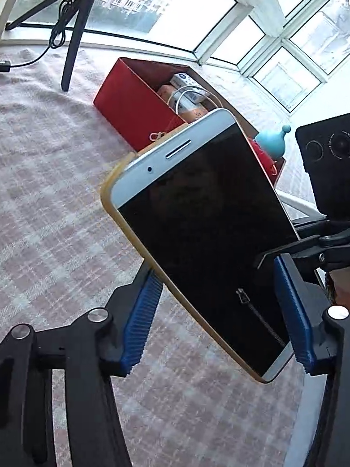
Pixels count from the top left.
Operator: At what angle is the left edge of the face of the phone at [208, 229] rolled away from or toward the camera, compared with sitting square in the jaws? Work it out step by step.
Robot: Normal (right, down, forward): [0.44, 0.07, -0.90]
Line between the fingertips: [0.99, 0.02, -0.14]
Result: 34 degrees toward
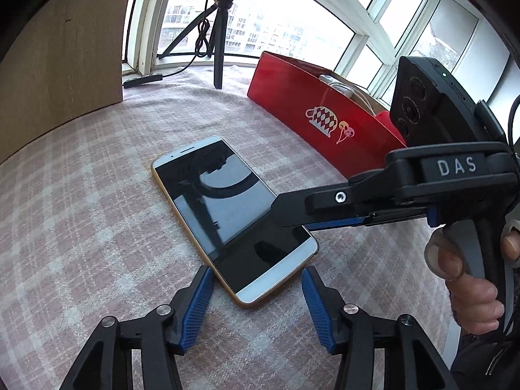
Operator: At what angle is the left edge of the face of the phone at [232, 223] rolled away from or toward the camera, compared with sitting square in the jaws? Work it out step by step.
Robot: Normal (right, down, forward): [0.27, -0.58, -0.77]
Line between the fingertips: [1.00, 0.01, 0.02]
Result: 14 degrees toward
